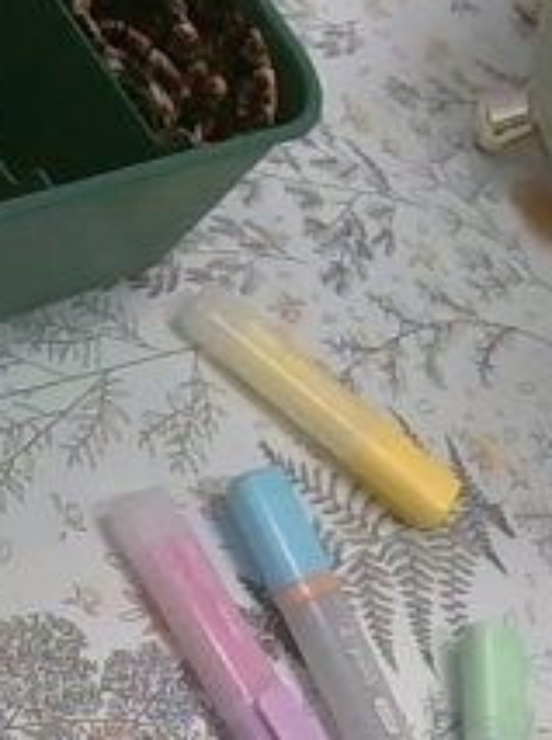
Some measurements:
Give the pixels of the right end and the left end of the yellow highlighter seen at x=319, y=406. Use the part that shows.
x=449, y=513 and x=189, y=299
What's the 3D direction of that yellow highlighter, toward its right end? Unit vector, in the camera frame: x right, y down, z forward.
(0.77, 0.63, 0.09)
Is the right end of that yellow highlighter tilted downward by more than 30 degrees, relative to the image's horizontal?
yes
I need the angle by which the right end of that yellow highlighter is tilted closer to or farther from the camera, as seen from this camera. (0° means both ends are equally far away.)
farther by 7 degrees
